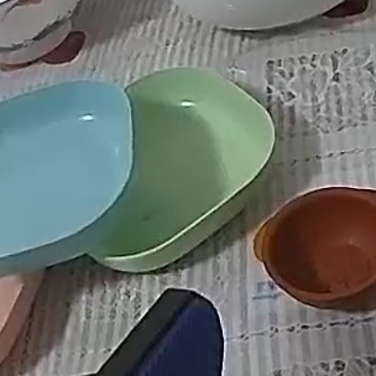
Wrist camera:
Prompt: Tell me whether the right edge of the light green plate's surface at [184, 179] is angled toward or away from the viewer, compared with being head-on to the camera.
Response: toward

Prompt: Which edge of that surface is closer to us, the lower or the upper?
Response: lower

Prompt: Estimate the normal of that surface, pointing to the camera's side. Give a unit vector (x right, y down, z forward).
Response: [-0.30, -0.66, -0.68]

